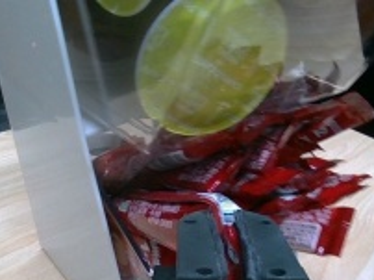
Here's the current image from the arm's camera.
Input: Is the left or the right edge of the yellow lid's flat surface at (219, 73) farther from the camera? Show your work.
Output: Normal (right, down, forward): [0.41, 0.69, -0.60]
Result: right
